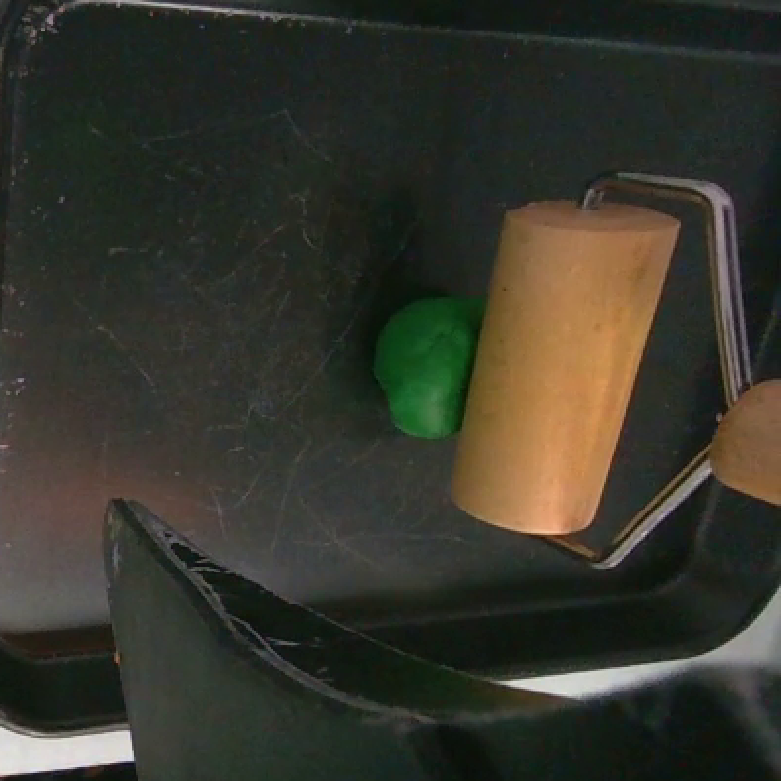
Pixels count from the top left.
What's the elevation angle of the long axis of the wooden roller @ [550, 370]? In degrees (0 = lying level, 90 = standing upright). 2°
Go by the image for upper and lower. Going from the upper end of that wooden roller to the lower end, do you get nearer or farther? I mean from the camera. Farther
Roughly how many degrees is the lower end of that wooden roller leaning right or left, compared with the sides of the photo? Left by 13°
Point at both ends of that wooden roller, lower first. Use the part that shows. [514, 529] and [588, 203]
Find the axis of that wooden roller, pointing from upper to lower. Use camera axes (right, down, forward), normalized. [-0.13, 0.95, 0.29]
